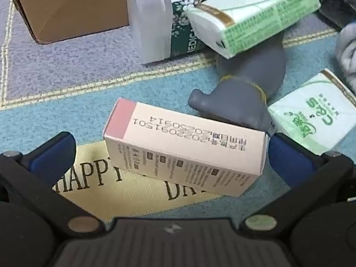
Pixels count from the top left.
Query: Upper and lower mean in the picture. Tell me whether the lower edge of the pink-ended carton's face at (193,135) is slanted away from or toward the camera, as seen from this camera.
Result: Toward the camera
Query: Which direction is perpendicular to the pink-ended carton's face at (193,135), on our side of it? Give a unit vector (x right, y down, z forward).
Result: x=0.08, y=-0.40, z=-0.91
